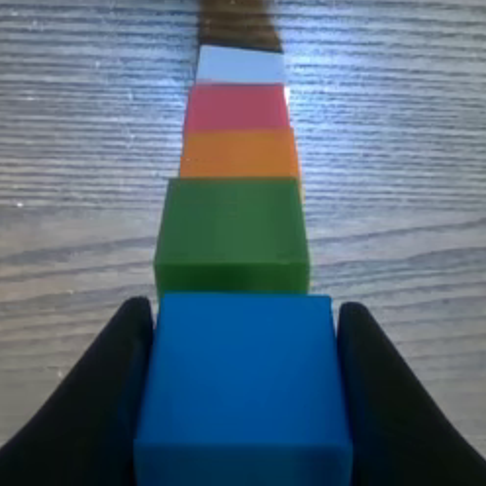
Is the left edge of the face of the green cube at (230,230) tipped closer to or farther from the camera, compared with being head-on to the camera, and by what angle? Farther from the camera by 1°.
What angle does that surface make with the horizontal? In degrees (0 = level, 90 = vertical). 89°.
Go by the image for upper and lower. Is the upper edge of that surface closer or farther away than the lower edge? Farther away.
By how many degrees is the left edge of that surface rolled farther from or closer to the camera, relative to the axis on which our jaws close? Farther from the camera by 1°.
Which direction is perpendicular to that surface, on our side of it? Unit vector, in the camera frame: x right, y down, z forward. (0.00, -0.78, -0.62)
